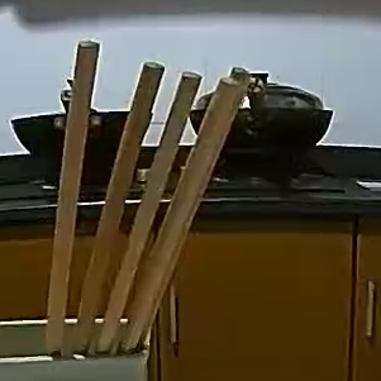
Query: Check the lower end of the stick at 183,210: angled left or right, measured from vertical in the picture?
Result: left
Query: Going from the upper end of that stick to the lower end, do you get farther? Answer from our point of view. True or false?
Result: true
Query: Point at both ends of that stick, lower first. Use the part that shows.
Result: 130,351 and 239,71
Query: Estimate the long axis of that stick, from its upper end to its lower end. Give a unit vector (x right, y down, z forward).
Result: [-0.33, 0.87, 0.37]
